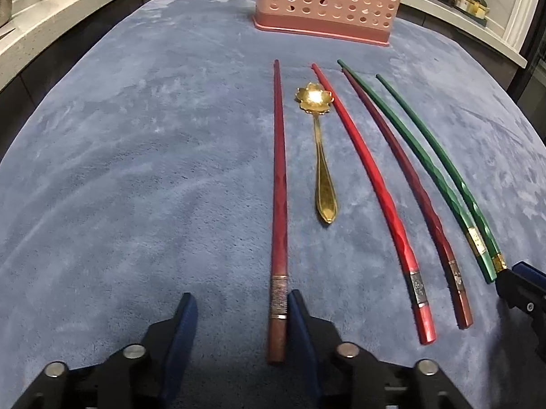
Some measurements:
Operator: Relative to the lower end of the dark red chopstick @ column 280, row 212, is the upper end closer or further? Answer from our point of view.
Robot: further
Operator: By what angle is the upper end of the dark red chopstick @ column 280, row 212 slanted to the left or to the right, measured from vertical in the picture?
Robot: 0 degrees
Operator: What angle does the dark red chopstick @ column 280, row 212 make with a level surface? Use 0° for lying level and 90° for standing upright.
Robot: 0 degrees
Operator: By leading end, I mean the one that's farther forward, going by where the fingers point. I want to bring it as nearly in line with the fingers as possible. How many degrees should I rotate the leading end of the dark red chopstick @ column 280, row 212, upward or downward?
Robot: turn it downward by 46 degrees
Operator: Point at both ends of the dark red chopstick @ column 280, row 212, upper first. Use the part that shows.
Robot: column 276, row 60 and column 275, row 364
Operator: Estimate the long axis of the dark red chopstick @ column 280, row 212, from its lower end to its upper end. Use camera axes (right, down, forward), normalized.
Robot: (0.02, -0.83, 0.56)
